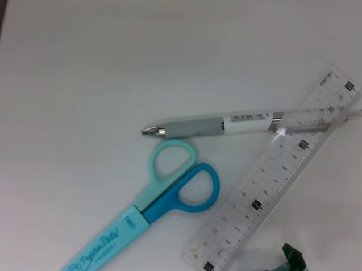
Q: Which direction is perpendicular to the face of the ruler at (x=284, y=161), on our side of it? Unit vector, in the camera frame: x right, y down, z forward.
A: (0.00, -0.21, -0.98)
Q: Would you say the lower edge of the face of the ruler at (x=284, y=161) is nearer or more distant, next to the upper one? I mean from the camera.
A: nearer
